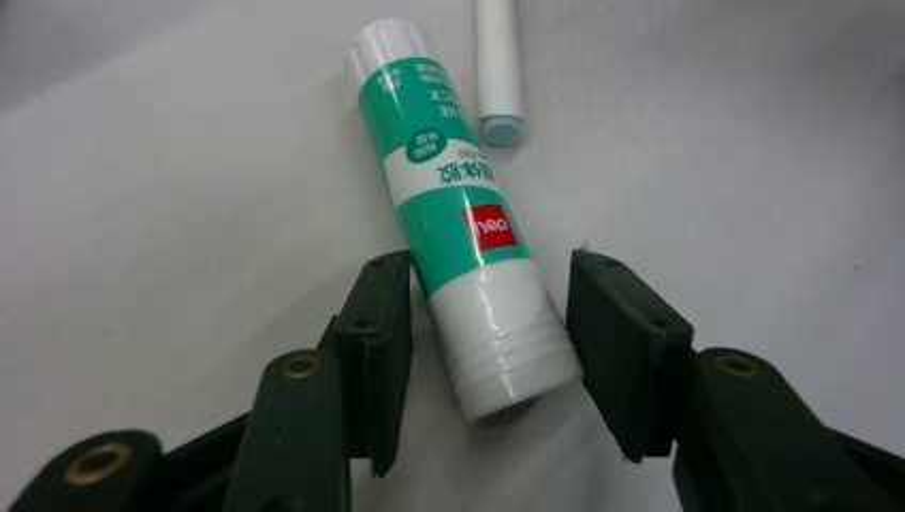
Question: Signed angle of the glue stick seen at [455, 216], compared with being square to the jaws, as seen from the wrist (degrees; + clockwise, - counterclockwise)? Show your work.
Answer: Ends: upper [384, 20]; lower [521, 402]
Axis, lower to upper (right, down, forward): [-0.31, -0.91, 0.28]
Fingers: [0.00, -0.32, 0.95]
Result: -23

